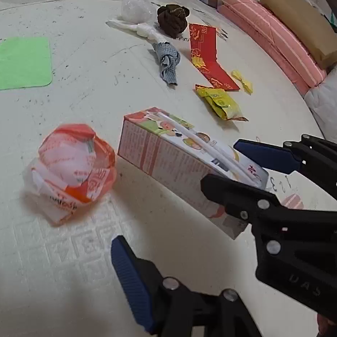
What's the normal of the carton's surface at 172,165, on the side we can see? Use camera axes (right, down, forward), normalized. (-0.52, 0.34, -0.78)
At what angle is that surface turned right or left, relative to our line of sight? 32 deg left
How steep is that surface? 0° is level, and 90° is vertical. 77 deg
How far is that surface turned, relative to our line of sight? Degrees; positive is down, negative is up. 23
